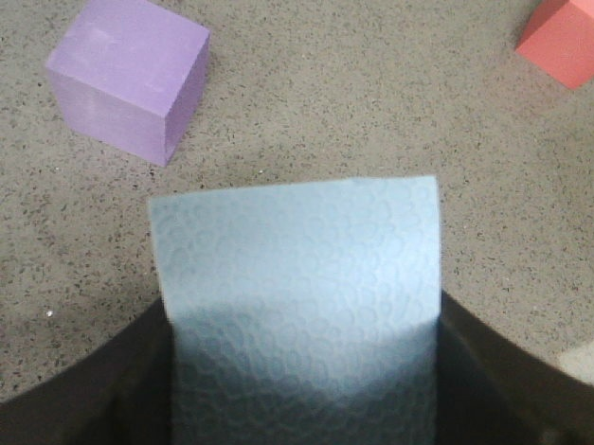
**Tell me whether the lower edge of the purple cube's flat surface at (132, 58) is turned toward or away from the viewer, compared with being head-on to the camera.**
toward

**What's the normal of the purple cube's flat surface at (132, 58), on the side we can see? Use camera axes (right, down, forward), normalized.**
(0.28, -0.29, -0.92)

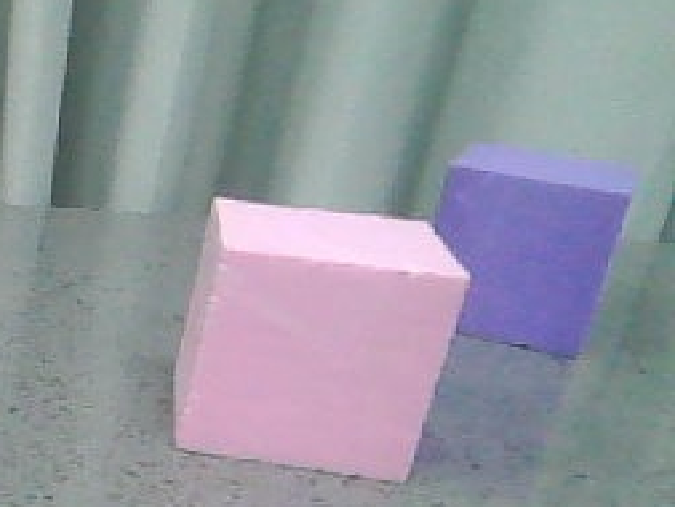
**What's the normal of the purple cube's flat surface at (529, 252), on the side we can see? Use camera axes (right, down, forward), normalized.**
(-0.22, 0.19, -0.96)

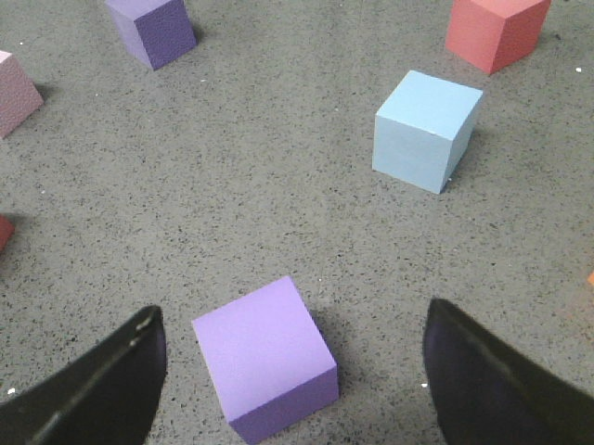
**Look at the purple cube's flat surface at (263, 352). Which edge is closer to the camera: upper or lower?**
lower

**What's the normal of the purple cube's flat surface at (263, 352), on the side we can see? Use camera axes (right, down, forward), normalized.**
(-0.08, -0.57, -0.82)

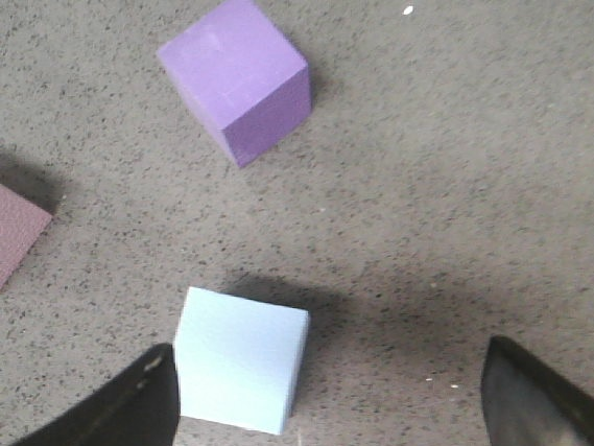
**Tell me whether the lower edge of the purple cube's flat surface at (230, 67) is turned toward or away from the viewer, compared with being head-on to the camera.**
toward

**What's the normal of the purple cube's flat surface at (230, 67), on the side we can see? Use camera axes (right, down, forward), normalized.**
(-0.03, -0.23, -0.97)

